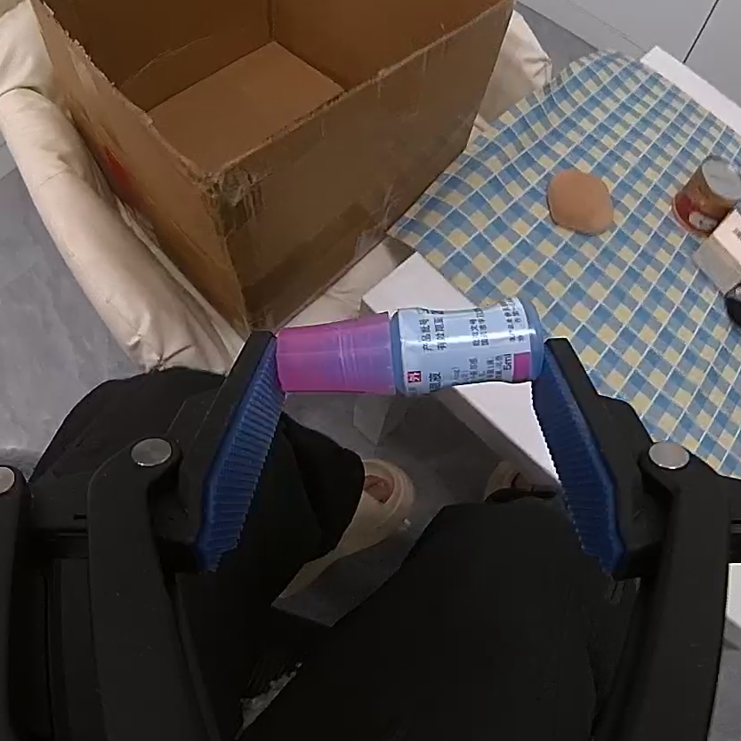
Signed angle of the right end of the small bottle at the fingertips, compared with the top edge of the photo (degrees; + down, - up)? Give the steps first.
Ends: right (545, 339); left (277, 363)
Result: -5
